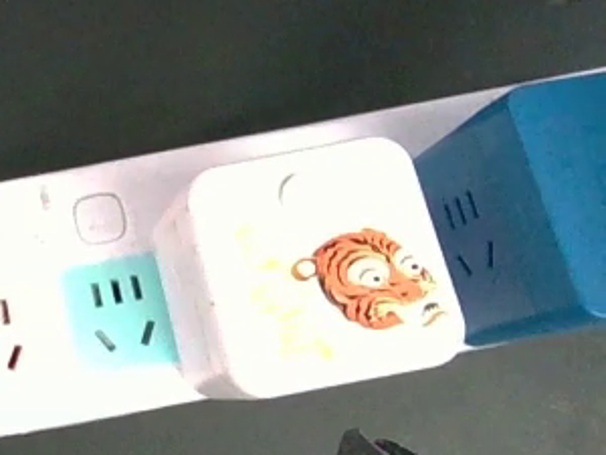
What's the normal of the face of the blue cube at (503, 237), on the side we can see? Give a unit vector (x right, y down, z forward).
x=-0.87, y=0.12, z=-0.48
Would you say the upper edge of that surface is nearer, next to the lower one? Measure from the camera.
yep
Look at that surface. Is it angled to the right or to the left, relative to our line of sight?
left
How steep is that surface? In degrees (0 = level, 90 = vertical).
82°
